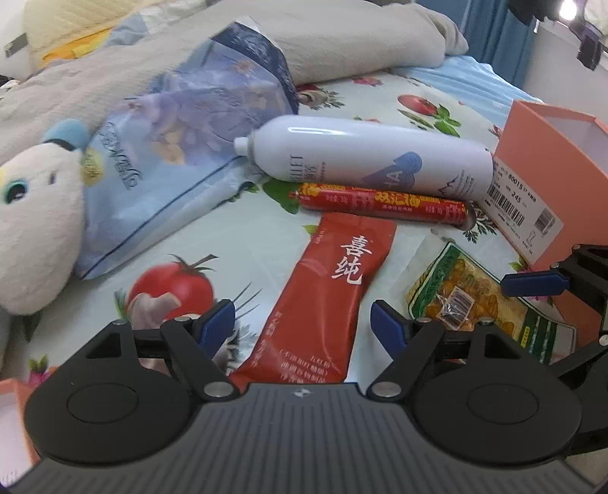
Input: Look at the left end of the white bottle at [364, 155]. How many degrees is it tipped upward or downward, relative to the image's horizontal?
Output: upward by 7 degrees
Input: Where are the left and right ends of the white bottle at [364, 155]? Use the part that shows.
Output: [233, 146] and [492, 177]
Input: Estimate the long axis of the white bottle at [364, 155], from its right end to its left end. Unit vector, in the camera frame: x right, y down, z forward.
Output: [-1.00, -0.09, 0.03]
